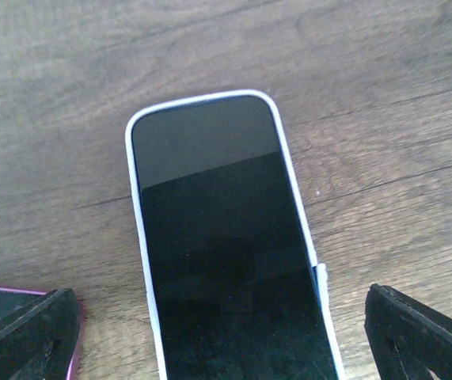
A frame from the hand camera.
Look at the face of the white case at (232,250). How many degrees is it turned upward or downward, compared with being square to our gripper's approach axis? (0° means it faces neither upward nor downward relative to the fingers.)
upward by 36°

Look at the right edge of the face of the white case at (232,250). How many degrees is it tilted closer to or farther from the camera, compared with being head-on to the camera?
farther from the camera by 1°

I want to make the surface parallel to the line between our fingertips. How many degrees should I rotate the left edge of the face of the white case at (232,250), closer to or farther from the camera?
turn it closer to the camera by 1°

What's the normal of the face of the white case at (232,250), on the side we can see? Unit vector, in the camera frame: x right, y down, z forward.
x=0.00, y=-0.21, z=-0.98

